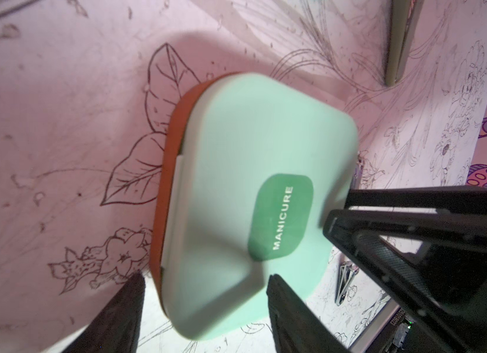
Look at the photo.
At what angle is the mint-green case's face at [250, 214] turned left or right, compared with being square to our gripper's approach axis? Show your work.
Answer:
Normal (right, down, forward): (0.60, 0.24, -0.76)
Fingers: (-0.16, -0.46, 0.87)
Result: Right by 27 degrees.
